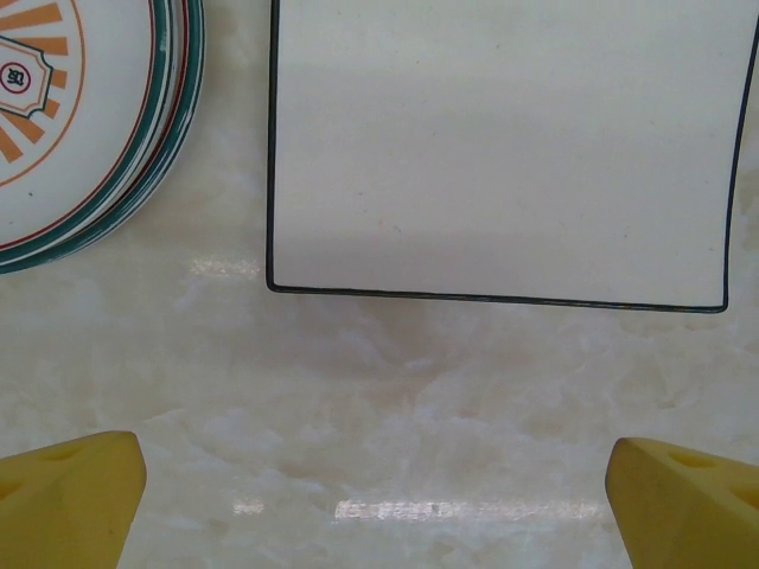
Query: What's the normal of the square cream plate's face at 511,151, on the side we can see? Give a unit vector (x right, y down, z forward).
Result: (0.08, 0.15, -0.99)
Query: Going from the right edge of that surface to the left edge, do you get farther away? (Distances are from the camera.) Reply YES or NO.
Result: NO
